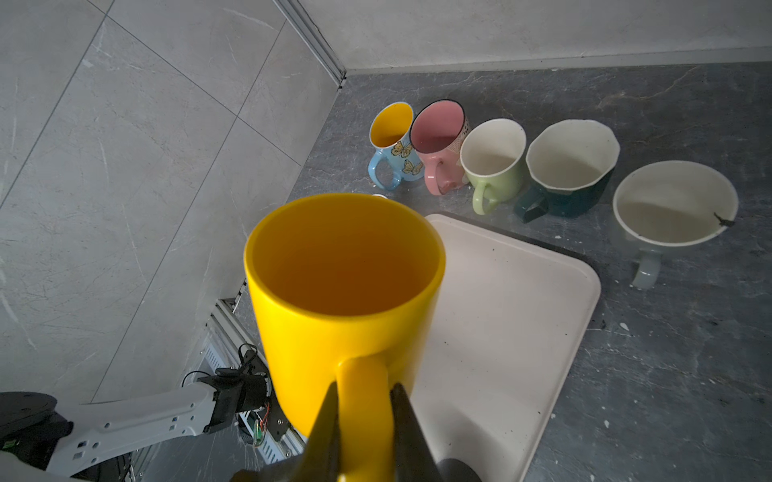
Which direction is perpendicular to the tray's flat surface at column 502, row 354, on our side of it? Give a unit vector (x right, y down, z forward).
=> (-0.47, -0.32, -0.82)
